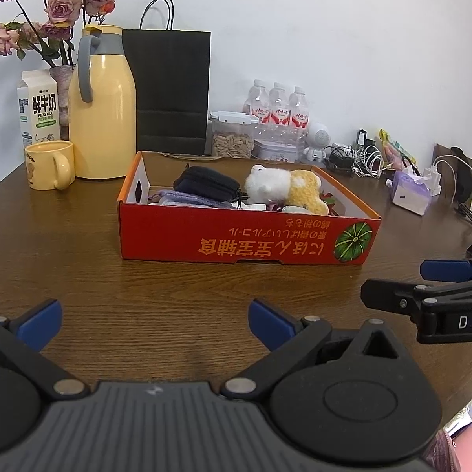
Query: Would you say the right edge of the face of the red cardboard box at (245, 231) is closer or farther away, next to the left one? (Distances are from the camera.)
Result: farther away
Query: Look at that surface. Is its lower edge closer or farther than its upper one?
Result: farther
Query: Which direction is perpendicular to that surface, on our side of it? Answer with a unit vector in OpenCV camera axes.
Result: x=0.18, y=0.54, z=-0.82
